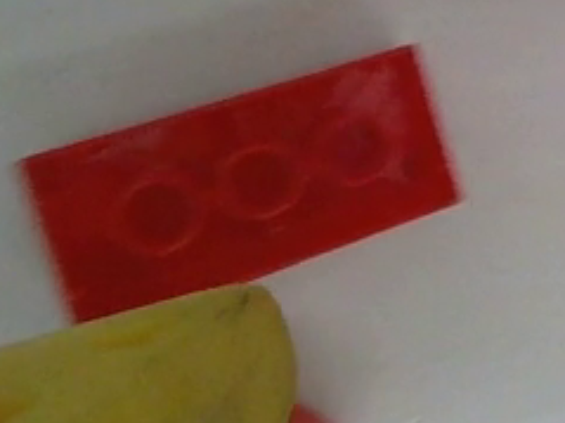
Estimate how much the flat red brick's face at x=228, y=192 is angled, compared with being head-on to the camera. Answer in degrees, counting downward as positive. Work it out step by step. Normal (right, down, forward): x=0.03, y=0.14, z=-0.99
Result: 7
